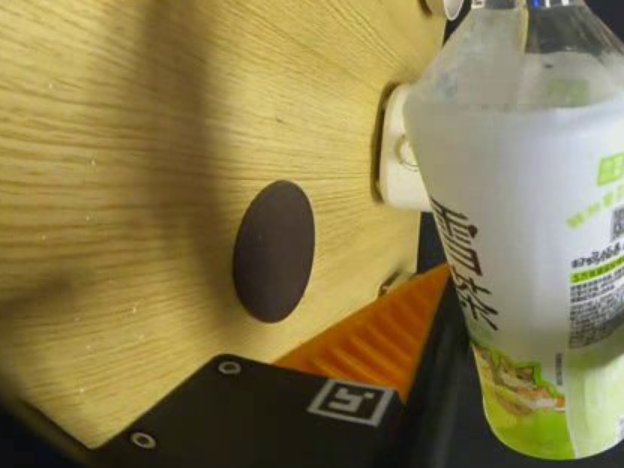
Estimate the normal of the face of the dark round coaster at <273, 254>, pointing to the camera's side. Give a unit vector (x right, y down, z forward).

[0.84, 0.21, -0.50]

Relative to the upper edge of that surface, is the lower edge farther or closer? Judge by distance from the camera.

farther

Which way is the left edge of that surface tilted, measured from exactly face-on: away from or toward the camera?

toward the camera

